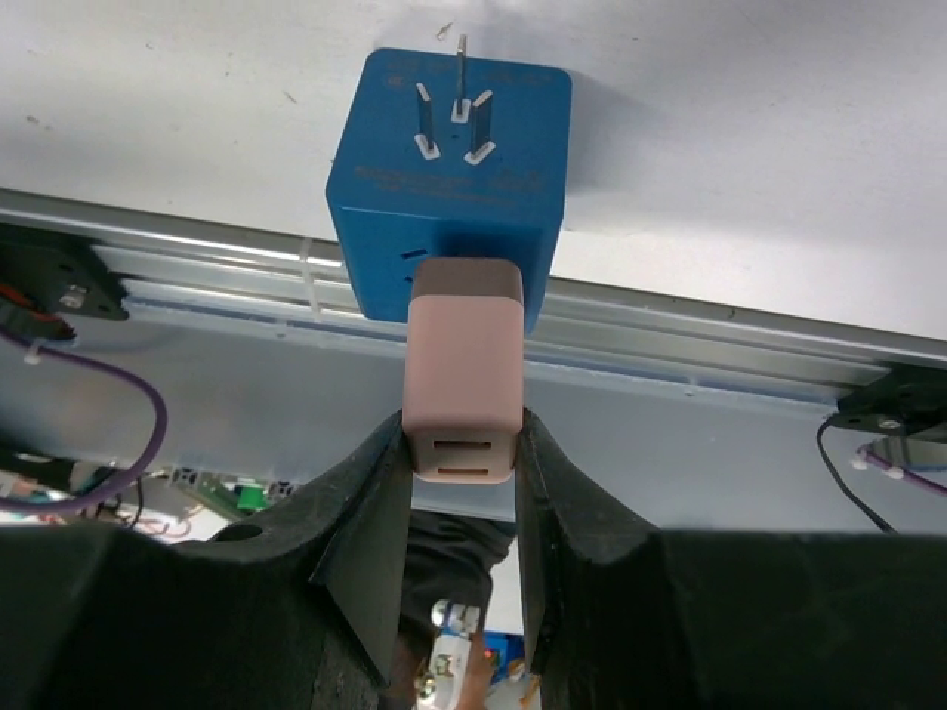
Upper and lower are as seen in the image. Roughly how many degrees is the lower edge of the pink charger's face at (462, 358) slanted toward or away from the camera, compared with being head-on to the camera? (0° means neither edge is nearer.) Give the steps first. Normal (right, down, forward): x=-0.01, y=-0.25, z=-0.97
Result: toward the camera by 14°
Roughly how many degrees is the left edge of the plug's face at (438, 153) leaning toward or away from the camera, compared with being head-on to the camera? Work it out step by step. Normal (right, down, forward): x=0.06, y=-0.41, z=-0.91
Result: toward the camera by 2°
